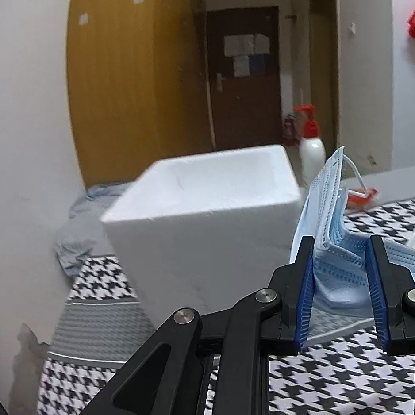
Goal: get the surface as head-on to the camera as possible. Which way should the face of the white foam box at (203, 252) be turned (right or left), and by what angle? turn it right by 11 degrees
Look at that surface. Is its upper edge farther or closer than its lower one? closer
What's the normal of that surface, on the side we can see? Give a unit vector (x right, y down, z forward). [-0.15, 0.44, -0.88]
